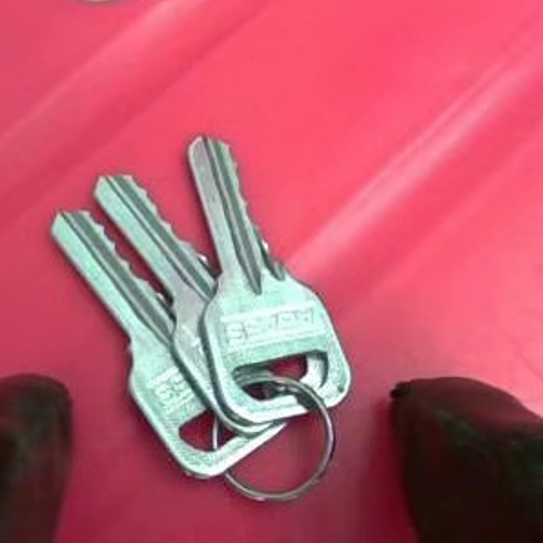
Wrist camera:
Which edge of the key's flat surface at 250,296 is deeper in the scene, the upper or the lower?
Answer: Upper
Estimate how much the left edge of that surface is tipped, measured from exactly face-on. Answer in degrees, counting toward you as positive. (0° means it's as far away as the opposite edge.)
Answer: 5
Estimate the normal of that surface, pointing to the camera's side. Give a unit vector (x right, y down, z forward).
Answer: (0.11, -0.42, -0.90)
